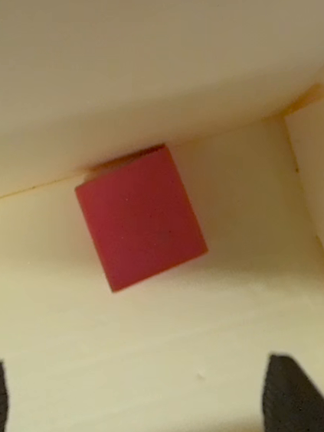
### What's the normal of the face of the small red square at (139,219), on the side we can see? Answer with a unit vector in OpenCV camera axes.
(0.01, 0.01, -1.00)

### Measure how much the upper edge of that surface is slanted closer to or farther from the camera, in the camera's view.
1 degree closer to the camera

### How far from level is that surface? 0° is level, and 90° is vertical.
4 degrees

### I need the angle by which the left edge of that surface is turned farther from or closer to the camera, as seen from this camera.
2 degrees farther from the camera

